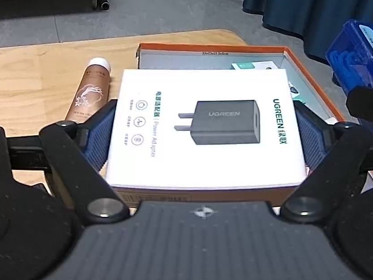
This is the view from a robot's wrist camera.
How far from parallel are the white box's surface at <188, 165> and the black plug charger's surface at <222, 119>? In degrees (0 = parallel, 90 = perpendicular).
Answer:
6 degrees
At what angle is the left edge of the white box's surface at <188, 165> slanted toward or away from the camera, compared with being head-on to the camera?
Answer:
4 degrees away
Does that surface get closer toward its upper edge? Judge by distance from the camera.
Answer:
nope
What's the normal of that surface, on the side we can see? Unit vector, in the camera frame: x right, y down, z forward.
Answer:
[-0.06, -0.53, -0.85]
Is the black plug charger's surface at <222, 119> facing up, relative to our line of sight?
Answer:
yep
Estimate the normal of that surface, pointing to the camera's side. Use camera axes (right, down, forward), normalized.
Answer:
[-0.11, -0.61, -0.79]
